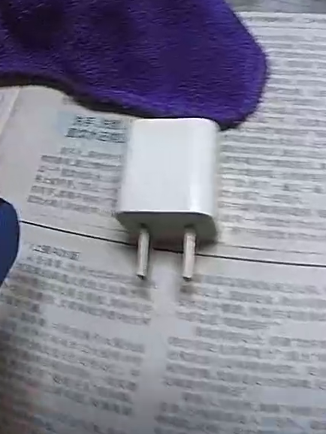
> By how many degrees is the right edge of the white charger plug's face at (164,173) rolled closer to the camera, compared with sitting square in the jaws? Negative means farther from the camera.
7
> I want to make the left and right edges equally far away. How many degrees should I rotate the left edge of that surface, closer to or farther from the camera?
Turn it closer to the camera by 13 degrees
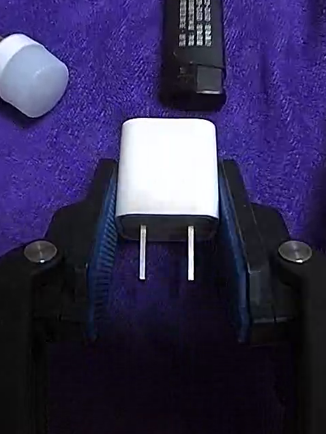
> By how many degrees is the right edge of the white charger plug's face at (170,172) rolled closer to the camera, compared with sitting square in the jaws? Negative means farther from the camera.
0
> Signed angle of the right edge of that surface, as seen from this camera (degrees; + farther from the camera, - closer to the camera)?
1
